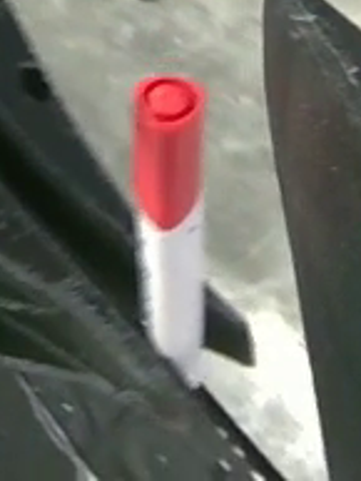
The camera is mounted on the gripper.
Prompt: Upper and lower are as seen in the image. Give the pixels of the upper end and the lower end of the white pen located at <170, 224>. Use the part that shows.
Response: <164, 77> and <177, 385>

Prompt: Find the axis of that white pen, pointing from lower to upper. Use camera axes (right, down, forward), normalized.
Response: [-0.01, -0.50, -0.86]

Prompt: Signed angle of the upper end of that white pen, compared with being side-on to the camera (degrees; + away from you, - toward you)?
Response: -61

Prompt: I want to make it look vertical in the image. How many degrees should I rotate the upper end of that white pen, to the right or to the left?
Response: turn it 2° right

